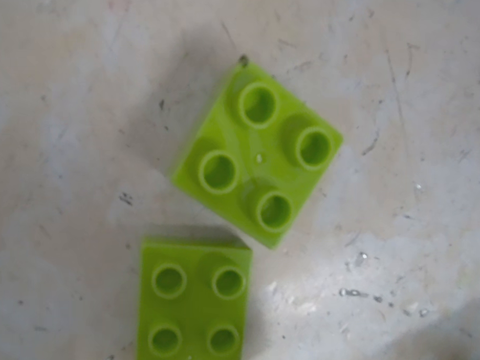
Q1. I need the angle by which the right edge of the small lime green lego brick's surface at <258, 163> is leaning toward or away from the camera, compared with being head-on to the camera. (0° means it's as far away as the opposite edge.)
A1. 18° away from the camera.

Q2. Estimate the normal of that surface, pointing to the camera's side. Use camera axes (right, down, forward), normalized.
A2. [0.27, 0.11, -0.96]

